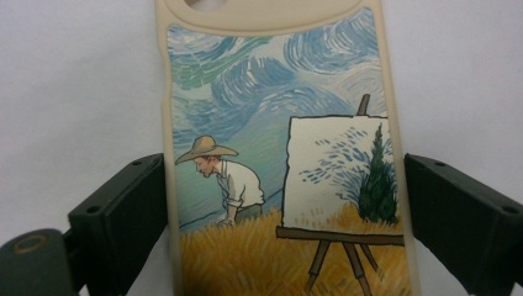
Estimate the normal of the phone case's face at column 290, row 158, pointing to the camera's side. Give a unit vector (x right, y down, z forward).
[0.01, -0.11, -0.99]
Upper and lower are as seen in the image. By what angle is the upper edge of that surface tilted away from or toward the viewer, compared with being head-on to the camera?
away by 4 deg
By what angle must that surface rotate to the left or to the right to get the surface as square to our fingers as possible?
turn it left by 1 deg
